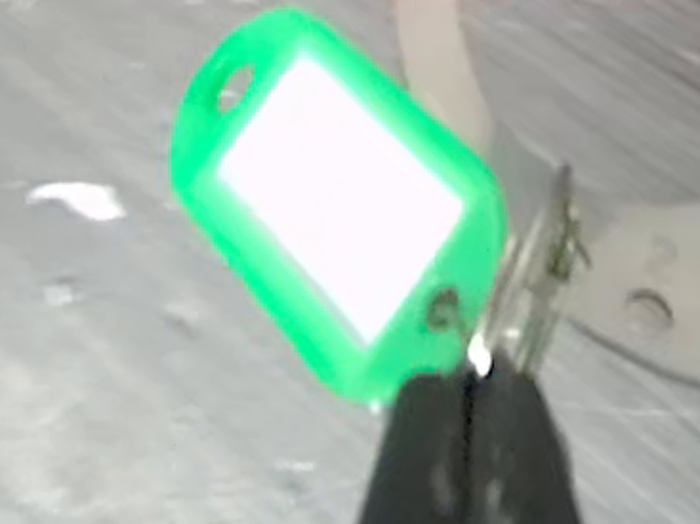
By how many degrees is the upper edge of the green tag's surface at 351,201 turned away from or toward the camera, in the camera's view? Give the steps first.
Normal (right, down, forward): [-0.35, -0.10, -0.93]
Result: Away by 8 degrees
